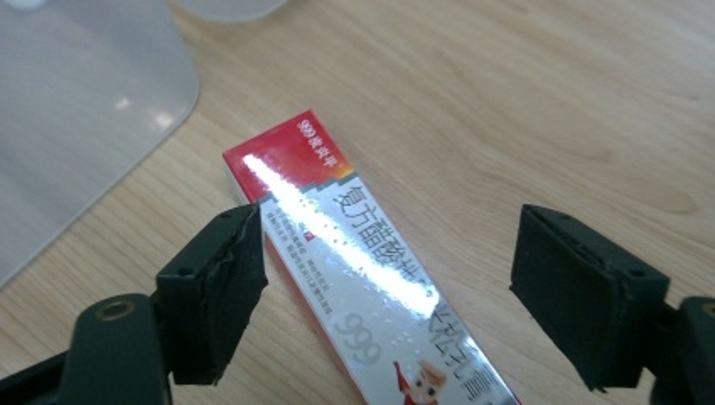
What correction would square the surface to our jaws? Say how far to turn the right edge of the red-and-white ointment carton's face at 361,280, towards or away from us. Turn it towards us by 3°
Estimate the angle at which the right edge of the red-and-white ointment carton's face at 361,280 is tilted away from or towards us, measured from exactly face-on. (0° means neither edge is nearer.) Away from us by 4°
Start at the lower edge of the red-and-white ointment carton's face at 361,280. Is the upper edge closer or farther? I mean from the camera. Farther
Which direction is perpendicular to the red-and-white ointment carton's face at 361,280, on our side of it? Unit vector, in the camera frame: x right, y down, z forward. (0.05, -0.35, -0.94)
